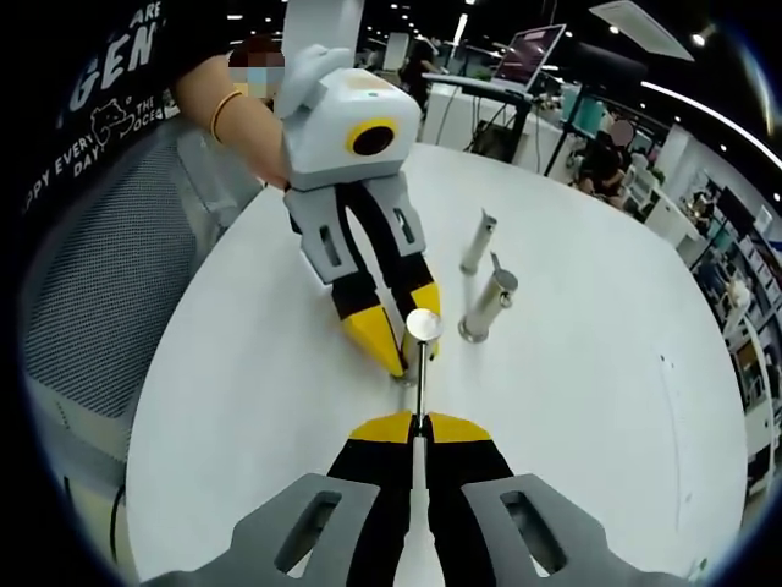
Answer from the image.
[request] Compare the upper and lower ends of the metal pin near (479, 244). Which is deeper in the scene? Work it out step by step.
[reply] Ends: upper (492, 214); lower (465, 273)
Axis, lower to upper (right, down, forward): x=0.12, y=-0.61, z=-0.78
Result: Lower
